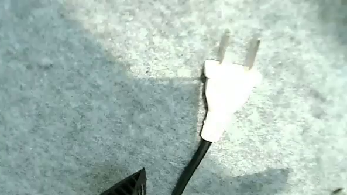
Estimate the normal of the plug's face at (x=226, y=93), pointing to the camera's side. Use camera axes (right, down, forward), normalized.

(-0.09, 0.39, -0.92)

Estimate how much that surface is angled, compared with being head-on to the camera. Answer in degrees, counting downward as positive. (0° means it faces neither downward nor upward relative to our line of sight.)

22

